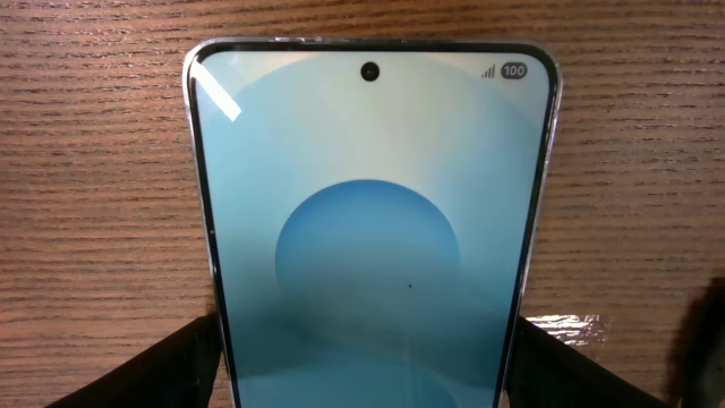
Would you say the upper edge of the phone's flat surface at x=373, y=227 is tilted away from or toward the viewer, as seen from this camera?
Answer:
Toward
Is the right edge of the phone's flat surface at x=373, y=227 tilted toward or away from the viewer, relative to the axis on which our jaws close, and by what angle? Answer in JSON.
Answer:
{"direction": "none", "degrees": 0}
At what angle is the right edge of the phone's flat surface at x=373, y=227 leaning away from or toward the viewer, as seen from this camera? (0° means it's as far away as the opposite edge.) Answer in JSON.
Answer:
{"direction": "away", "degrees": 2}
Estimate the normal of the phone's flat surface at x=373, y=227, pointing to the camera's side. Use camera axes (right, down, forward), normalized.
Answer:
[0.00, 0.31, -0.95]
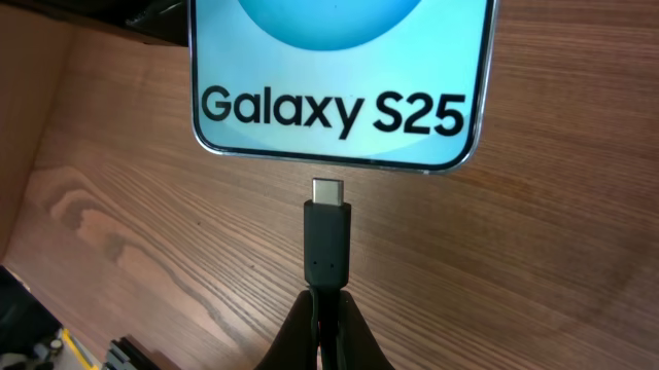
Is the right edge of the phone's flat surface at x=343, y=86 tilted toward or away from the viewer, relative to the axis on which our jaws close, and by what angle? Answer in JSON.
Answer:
{"direction": "toward", "degrees": 14}
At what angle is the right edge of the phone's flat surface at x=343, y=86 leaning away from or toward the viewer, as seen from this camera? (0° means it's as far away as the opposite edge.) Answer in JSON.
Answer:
{"direction": "toward", "degrees": 11}
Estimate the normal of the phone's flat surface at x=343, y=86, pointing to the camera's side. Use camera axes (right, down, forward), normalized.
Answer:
[-0.23, 0.19, -0.95]
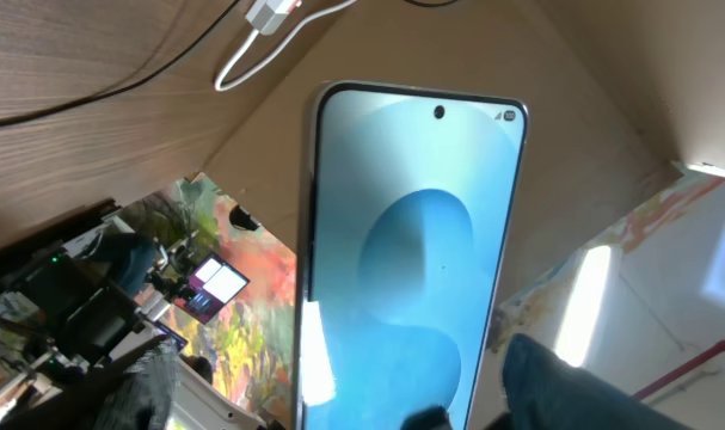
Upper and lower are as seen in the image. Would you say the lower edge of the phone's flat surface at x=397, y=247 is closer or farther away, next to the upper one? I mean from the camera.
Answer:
Farther away
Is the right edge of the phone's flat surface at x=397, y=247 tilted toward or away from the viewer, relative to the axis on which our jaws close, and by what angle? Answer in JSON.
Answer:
{"direction": "away", "degrees": 26}
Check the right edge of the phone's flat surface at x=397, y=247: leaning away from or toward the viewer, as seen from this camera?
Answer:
Away
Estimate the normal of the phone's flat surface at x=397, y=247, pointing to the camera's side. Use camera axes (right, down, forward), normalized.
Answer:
[0.48, 0.25, -0.84]
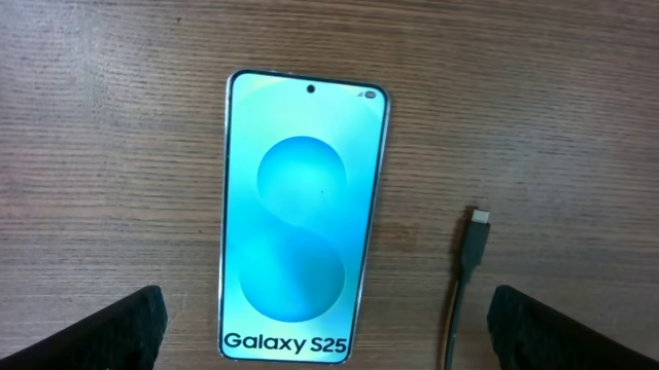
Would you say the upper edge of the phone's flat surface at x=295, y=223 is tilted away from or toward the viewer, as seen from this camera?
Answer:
Toward
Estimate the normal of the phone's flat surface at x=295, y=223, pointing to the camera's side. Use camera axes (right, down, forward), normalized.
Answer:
[0.09, 0.22, -0.97]
